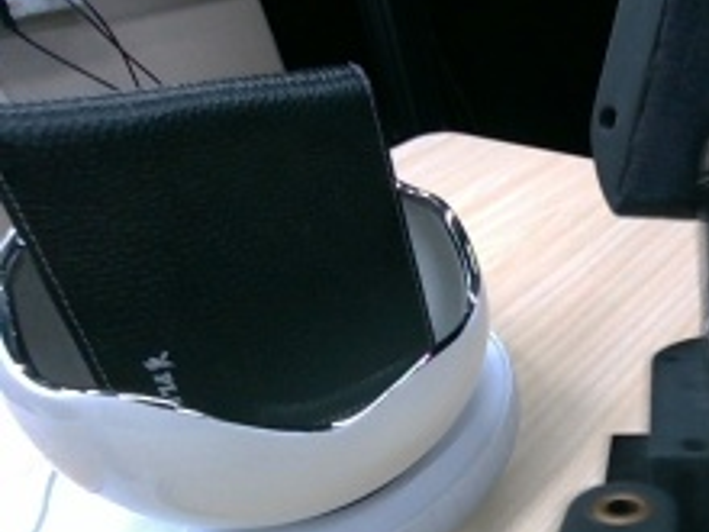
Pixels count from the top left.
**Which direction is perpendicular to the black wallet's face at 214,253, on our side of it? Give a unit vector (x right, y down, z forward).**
(0.39, 0.20, -0.90)

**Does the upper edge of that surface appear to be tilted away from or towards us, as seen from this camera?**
towards us

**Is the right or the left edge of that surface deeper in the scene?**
the right edge

